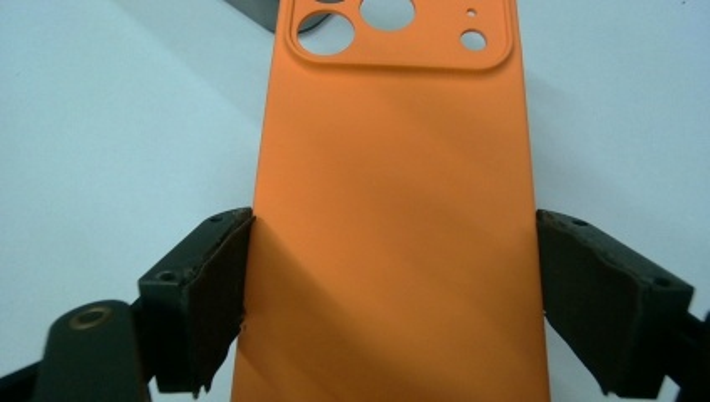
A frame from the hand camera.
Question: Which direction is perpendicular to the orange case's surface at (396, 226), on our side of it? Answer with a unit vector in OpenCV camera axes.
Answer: [-0.03, -0.23, -0.97]

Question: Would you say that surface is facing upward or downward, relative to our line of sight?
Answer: up

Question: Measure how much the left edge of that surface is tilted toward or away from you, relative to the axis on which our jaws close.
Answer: away by 2 degrees

